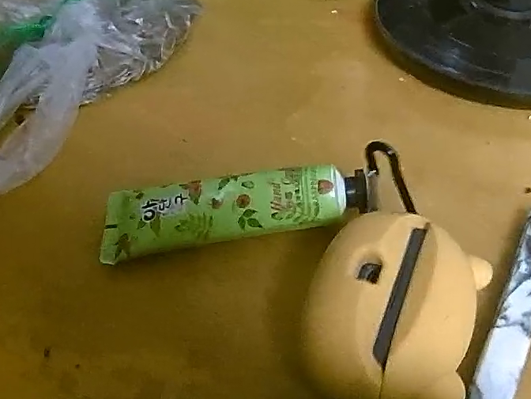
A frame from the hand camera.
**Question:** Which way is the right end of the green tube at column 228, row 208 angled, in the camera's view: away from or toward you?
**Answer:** Toward me.

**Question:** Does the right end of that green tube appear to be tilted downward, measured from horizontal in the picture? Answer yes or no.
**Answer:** No.

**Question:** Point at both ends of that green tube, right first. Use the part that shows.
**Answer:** column 365, row 190 and column 94, row 231

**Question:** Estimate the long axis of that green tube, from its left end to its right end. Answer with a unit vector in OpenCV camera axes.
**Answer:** [0.98, -0.13, -0.17]

